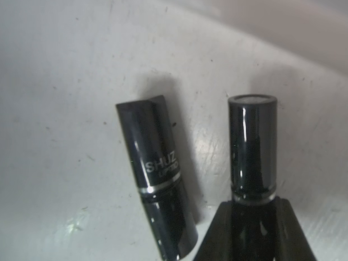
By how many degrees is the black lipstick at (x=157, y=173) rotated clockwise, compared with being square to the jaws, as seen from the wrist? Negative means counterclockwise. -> -13
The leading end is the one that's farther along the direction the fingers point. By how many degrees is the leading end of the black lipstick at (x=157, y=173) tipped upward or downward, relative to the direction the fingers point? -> Upward by 72 degrees.
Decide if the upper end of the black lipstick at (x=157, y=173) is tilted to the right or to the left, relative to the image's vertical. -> To the left.
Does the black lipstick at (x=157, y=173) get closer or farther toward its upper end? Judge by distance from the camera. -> Closer.
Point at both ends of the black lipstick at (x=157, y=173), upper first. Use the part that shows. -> (x=137, y=99) and (x=181, y=258)
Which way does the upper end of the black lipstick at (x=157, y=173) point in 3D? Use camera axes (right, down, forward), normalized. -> x=-0.26, y=-0.94, z=-0.21
